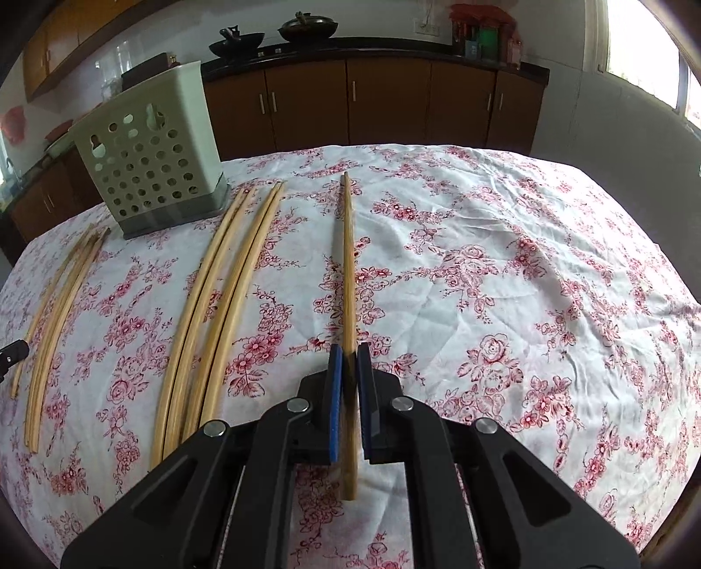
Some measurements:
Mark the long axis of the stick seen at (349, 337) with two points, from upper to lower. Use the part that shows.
(348, 171) and (350, 500)

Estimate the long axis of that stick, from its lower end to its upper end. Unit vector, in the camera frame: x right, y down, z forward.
(-0.01, -0.75, 0.66)

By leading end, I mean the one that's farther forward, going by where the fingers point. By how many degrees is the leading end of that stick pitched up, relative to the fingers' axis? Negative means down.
34

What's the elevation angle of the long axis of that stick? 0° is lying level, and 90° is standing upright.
0°

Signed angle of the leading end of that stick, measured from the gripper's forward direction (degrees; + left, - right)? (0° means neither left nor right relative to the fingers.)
1

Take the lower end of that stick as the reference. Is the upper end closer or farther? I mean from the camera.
farther

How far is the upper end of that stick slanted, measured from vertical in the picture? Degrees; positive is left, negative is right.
0

